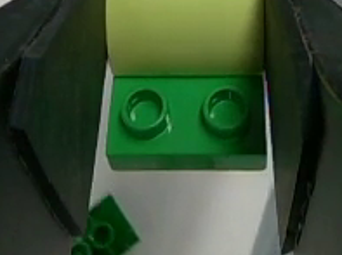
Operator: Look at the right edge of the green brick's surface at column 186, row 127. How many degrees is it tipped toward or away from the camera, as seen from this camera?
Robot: Toward by 4°.
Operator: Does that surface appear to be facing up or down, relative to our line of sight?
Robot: Up.
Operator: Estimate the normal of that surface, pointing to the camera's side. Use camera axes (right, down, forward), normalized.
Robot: [-0.09, -0.26, -0.96]
